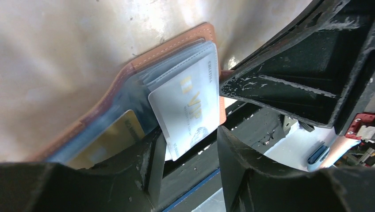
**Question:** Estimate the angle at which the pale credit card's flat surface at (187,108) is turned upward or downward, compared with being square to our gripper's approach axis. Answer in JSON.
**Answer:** {"direction": "up", "degrees": 11}

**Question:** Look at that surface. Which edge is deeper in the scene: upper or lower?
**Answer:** The lower edge.

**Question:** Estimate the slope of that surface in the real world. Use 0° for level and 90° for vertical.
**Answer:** 6 deg.

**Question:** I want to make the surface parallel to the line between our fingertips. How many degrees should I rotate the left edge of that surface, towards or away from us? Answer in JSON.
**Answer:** {"turn": "away", "degrees": 38}

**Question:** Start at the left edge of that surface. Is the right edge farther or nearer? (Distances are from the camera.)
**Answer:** Farther.

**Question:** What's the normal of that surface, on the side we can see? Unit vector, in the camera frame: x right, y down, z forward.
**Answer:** [0.60, 0.50, -0.62]

